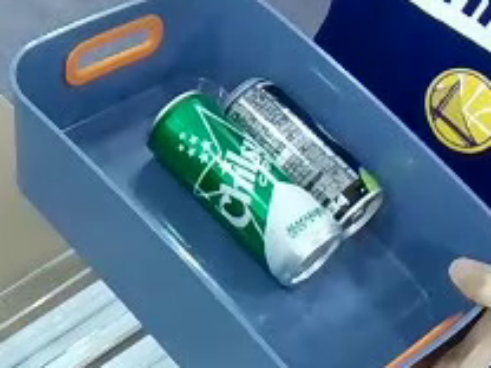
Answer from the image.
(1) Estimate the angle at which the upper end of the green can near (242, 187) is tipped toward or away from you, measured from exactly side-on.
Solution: away from me by 18 deg
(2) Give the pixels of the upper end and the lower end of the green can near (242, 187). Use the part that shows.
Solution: (166, 106) and (316, 269)
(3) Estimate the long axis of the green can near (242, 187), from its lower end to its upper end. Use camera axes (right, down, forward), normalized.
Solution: x=-0.64, y=-0.71, z=0.30
